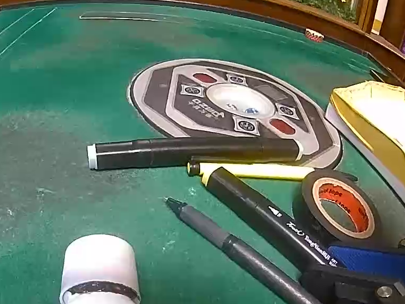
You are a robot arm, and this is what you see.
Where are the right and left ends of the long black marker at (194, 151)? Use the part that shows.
(300, 150) and (87, 159)
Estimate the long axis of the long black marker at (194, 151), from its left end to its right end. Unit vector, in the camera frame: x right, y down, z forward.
[0.95, -0.05, 0.30]
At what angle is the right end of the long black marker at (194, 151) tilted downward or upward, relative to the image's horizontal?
2 degrees upward.
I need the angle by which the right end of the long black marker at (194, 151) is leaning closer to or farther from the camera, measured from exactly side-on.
18 degrees farther from the camera.
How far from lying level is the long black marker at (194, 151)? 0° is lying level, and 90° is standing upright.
3 degrees.
